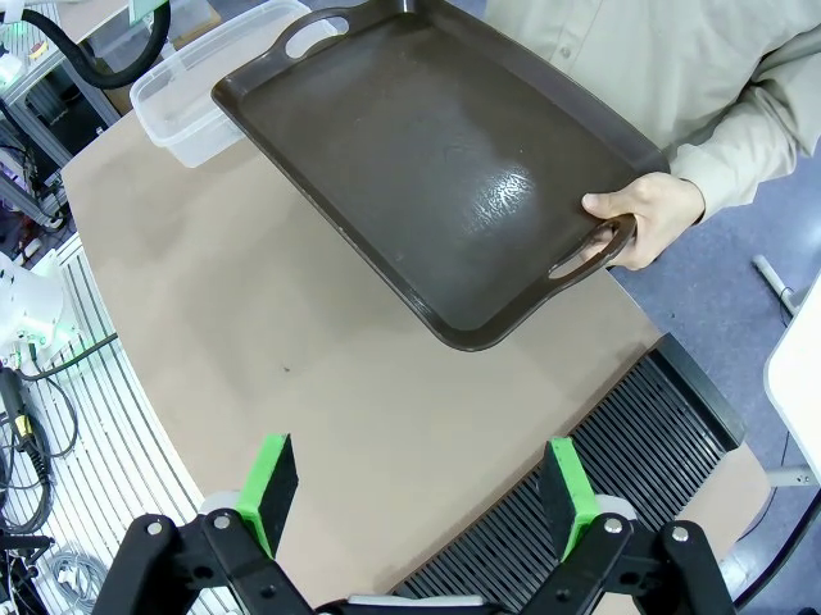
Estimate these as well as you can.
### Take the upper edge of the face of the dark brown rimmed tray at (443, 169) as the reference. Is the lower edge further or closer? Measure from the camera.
closer

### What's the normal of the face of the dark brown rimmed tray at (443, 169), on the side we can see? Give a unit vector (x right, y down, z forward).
(0.02, -0.35, -0.94)

